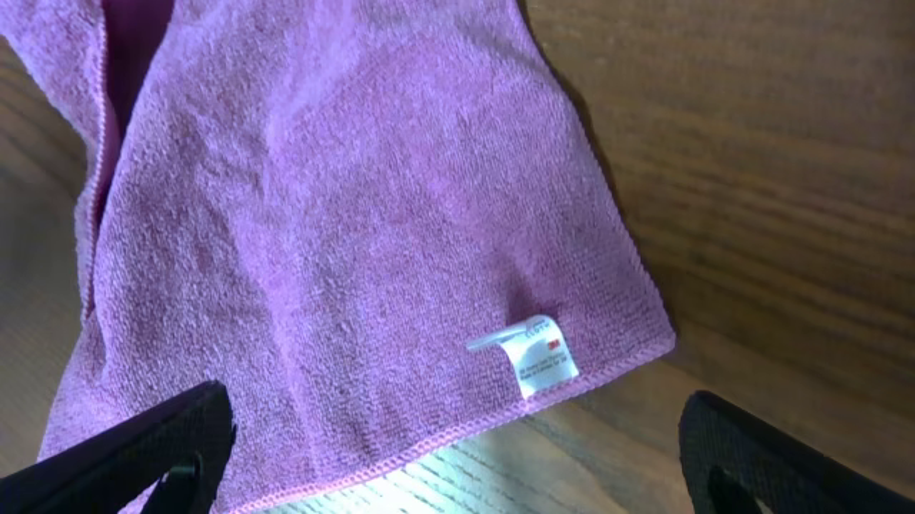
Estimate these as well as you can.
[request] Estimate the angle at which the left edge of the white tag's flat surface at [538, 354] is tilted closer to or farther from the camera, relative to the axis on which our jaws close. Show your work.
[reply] Normal (right, down, forward): [-0.38, -0.12, -0.92]
Line between the fingertips: [1.00, 0.01, 0.00]
Result: Farther from the camera by 23 degrees
